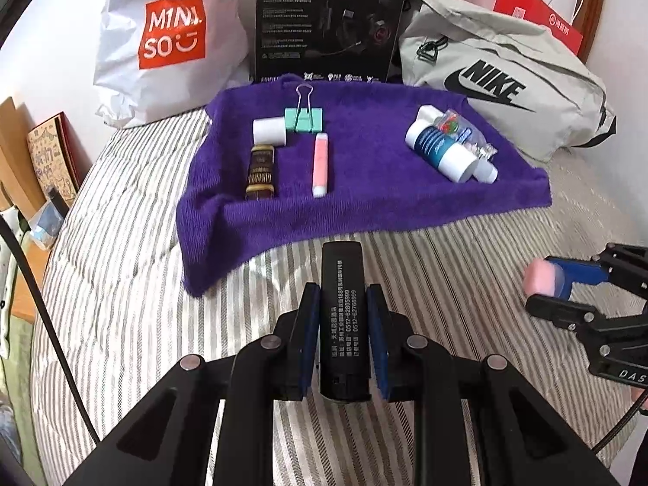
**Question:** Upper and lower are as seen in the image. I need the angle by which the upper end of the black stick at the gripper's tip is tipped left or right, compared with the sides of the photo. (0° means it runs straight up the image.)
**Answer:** Left by 2°.

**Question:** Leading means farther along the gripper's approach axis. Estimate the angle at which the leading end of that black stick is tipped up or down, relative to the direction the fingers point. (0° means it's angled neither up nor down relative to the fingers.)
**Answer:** Up by 40°.

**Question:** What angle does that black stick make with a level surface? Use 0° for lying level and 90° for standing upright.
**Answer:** 5°.

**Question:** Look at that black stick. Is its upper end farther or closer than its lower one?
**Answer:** Farther.

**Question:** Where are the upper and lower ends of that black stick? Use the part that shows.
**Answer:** 342,240 and 347,403

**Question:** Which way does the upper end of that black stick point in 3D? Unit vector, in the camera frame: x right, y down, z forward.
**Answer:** (0.01, -0.86, 0.51)

